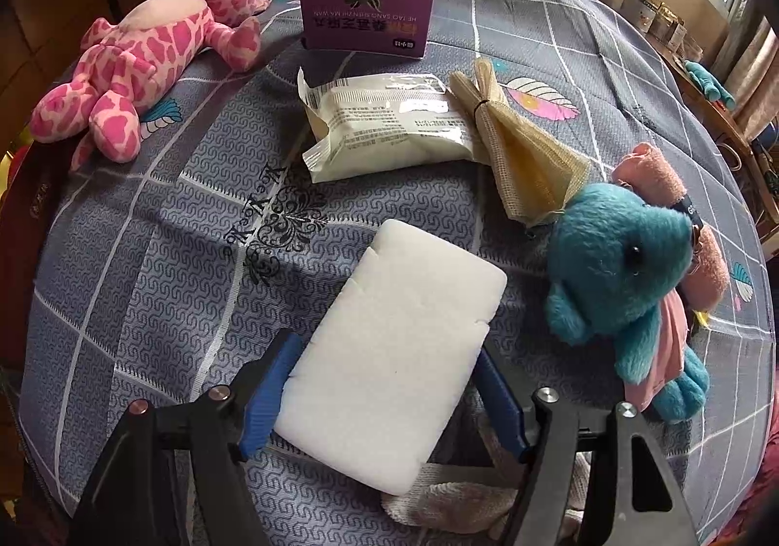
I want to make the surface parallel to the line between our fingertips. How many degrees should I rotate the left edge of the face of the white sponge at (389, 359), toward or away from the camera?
Turn it away from the camera by 1 degree.

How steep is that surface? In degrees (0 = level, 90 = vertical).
2 degrees.

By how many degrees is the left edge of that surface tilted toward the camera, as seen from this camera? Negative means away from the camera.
2

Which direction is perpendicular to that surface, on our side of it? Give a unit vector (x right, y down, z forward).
[0.04, -0.36, -0.93]

